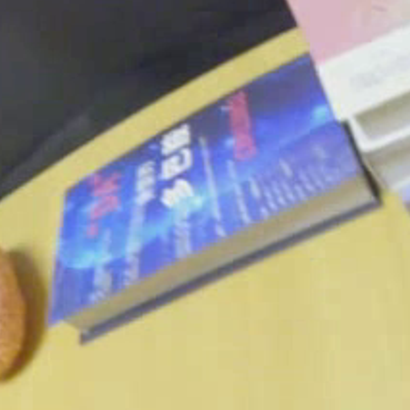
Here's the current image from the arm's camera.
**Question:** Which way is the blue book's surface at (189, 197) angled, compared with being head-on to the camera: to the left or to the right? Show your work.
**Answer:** Normal (right, down, forward): [-0.60, -0.57, -0.56]
Result: left

